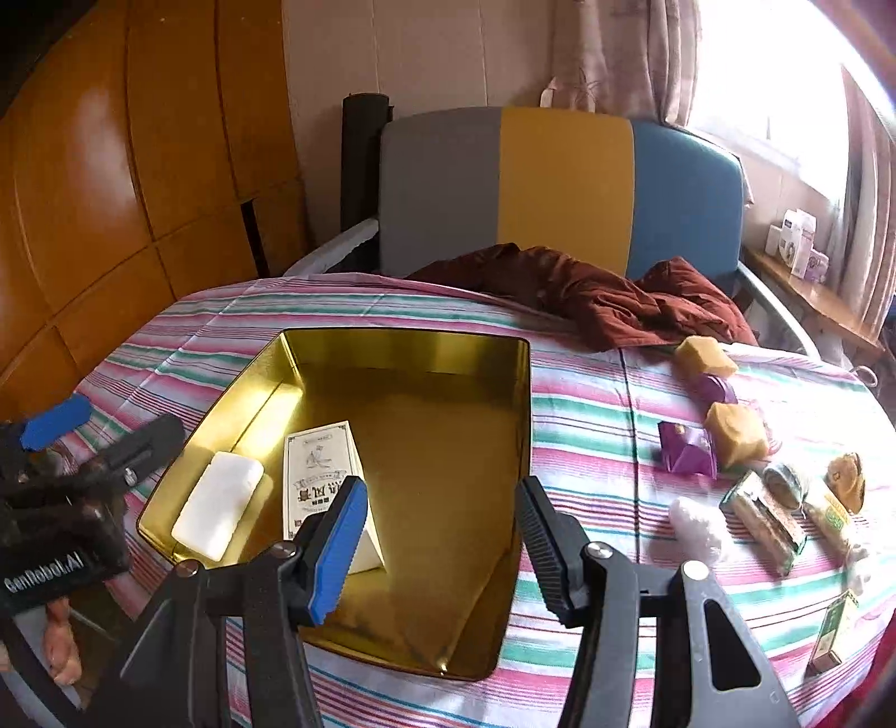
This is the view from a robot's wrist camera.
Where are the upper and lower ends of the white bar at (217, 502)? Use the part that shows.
(244, 450) and (192, 554)
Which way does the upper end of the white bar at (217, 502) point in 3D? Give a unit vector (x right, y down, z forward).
(0.14, -0.63, 0.77)
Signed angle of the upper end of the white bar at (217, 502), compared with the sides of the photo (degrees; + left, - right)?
-26
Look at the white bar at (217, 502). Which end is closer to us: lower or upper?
lower
